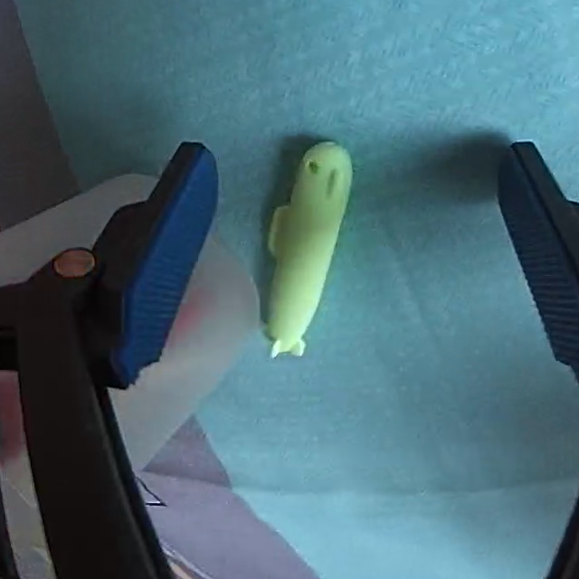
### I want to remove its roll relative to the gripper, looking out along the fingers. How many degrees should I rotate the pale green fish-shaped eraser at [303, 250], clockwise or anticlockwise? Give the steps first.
Ends: upper [328, 140]; lower [278, 358]
Axis, lower to upper (right, down, forward): [0.17, -0.74, -0.65]
Fingers: [0.11, -0.69, 0.71]
Result: turn it 13 deg anticlockwise

